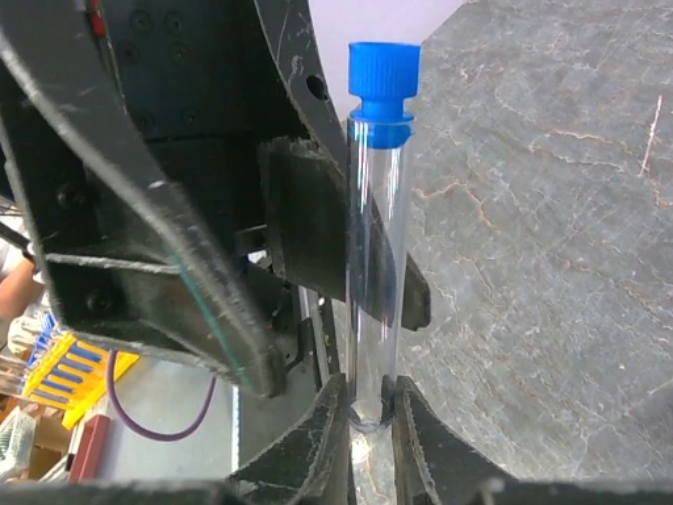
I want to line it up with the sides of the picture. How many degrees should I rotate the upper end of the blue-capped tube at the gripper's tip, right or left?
Turn it 1 degree left.
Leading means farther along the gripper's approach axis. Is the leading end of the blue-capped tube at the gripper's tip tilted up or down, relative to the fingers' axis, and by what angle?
72 degrees up.
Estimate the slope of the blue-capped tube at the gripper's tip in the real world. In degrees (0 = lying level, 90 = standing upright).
42 degrees.
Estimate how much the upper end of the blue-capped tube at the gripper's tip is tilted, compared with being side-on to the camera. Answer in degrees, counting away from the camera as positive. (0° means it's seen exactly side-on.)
-27
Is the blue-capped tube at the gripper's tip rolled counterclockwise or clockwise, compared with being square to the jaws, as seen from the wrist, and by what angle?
2 degrees clockwise.
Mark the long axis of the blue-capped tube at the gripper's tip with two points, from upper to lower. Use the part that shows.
[381, 43] and [372, 430]
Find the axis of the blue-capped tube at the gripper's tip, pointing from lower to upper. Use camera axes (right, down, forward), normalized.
x=-0.02, y=-0.91, z=-0.42
